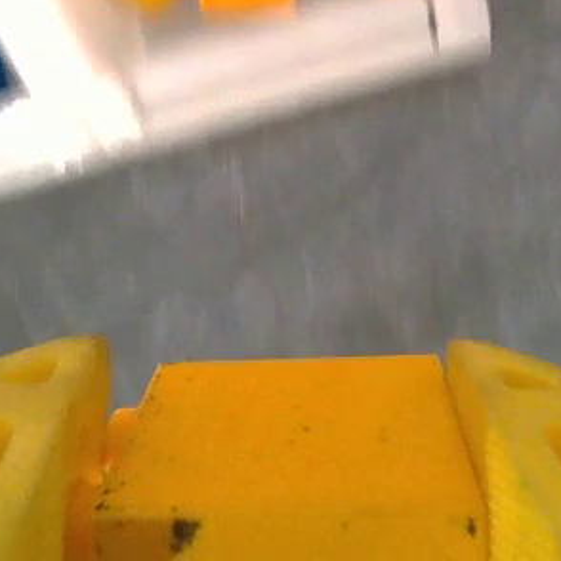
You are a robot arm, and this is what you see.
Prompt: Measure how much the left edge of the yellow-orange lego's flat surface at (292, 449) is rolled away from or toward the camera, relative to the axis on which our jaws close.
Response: away by 3 deg

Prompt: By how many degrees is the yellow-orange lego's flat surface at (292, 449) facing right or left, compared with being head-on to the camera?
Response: left by 4 deg

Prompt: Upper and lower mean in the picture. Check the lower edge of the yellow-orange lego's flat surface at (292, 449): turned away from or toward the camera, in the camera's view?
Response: toward

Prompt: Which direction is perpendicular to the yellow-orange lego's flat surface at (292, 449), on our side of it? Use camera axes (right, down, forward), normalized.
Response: [-0.05, -0.89, -0.45]

